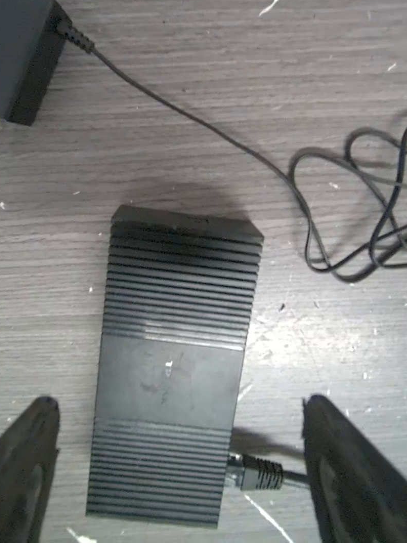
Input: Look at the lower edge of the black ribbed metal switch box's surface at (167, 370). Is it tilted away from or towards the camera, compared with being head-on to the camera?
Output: Away from the camera.
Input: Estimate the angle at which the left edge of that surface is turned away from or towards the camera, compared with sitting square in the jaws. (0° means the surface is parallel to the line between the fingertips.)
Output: 1° towards the camera.
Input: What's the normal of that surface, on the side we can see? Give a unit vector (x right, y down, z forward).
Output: x=0.10, y=0.30, z=-0.95
